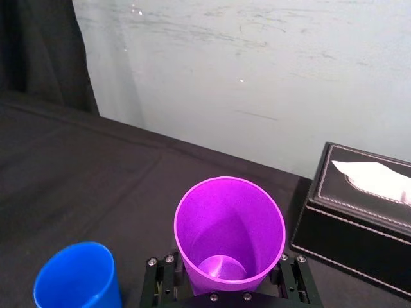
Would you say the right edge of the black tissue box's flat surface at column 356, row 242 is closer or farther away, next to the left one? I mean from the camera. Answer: closer
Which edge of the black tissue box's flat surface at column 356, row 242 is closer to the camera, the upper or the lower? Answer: the upper edge
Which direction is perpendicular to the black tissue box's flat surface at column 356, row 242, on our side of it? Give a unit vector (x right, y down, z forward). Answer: x=-0.48, y=0.54, z=-0.69
